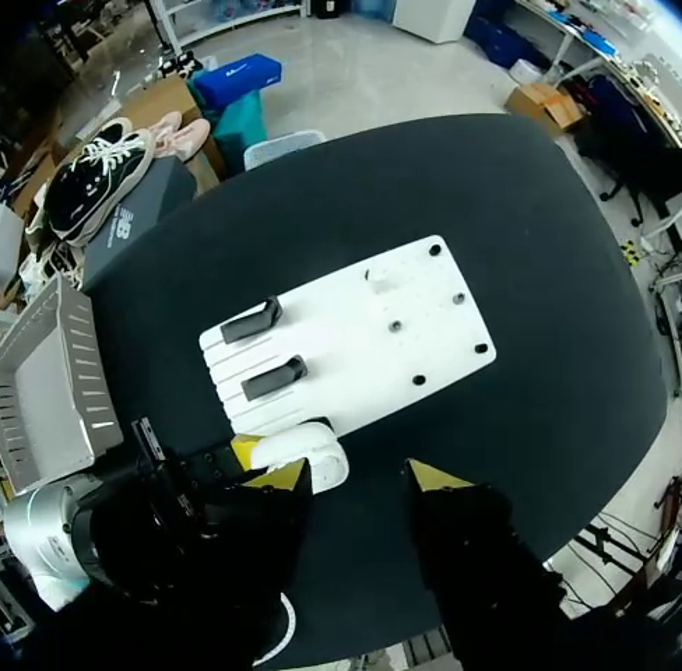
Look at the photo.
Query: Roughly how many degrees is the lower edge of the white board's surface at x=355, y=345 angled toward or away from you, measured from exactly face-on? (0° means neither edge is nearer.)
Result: 5° toward.
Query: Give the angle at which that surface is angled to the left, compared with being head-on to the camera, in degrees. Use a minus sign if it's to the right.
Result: -3
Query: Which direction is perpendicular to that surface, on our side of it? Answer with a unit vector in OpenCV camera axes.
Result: [0.01, -0.12, -0.99]
